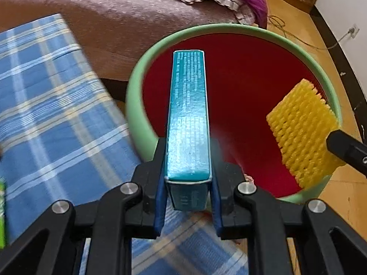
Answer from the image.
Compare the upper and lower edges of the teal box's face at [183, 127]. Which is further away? Upper.
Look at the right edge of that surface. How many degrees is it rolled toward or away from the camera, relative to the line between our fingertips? Toward by 3 deg.
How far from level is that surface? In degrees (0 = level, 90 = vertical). 13 deg.
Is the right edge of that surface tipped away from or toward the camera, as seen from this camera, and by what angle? Toward by 5 deg.
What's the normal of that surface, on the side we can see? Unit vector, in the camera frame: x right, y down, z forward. x=-0.07, y=-0.53, z=-0.84
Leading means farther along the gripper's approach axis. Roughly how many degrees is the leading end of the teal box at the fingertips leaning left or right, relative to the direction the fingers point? Left by 2 deg.
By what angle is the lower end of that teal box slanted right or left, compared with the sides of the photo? Right by 1 deg.
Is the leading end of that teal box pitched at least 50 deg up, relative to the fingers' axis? No.
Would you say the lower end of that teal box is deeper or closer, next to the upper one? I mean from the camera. Closer.
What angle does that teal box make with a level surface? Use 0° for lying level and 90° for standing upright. 1 deg.
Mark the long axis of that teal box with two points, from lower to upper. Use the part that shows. [189, 211] and [185, 50]
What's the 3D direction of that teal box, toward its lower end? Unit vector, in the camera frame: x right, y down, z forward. x=0.01, y=0.85, z=-0.52
